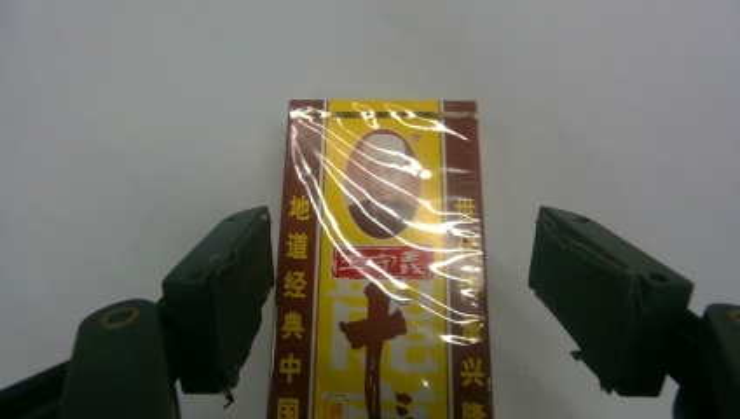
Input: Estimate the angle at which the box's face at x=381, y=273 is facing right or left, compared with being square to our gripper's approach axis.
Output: 2 degrees left
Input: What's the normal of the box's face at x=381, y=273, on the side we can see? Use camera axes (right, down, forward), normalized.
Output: [-0.01, -0.22, -0.98]
